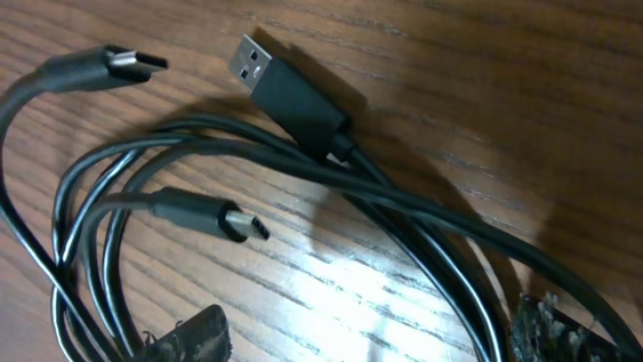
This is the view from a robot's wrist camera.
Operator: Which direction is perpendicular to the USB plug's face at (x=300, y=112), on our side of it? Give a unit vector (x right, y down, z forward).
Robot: [-0.44, 0.20, -0.88]
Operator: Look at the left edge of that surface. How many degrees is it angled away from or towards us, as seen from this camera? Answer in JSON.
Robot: {"direction": "away", "degrees": 29}
